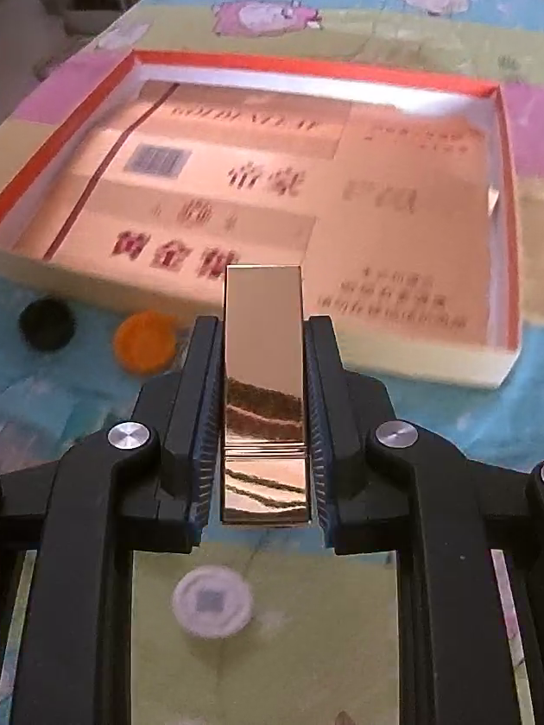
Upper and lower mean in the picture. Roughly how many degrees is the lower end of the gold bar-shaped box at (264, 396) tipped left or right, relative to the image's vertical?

1 deg right

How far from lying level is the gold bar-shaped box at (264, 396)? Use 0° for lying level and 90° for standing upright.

11 deg

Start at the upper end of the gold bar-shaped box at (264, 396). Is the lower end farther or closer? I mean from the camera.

closer

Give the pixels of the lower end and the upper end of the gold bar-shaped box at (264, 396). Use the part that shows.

(266, 526) and (262, 264)

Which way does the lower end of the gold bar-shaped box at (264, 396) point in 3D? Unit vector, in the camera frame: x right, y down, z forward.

[0.02, 0.94, -0.33]

